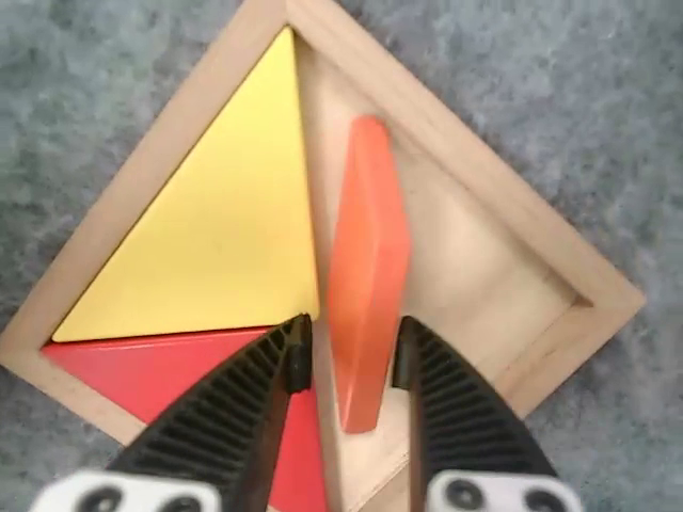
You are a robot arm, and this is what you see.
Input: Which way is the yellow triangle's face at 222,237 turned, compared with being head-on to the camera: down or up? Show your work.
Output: Normal (right, down, forward): [-0.01, 0.26, -0.96]
Result: Down
